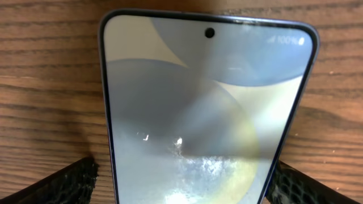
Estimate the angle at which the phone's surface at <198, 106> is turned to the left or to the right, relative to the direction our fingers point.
0°
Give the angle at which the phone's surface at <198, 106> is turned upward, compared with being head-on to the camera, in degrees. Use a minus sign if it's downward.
-25
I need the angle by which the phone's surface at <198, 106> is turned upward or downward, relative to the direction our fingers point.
Up by 2°
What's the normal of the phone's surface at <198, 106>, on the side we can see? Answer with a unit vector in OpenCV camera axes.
x=-0.01, y=0.40, z=-0.92
